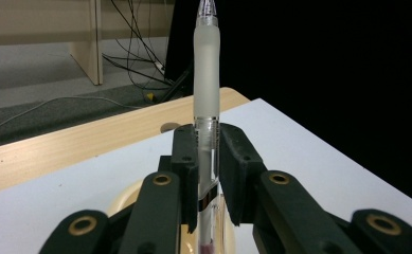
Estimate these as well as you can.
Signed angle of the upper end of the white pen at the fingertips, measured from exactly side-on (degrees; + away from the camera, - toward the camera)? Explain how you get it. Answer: Ends: upper 206,0; lower 208,253
Axis, lower to upper (right, down, forward): [-0.01, -1.00, 0.01]
Result: 1
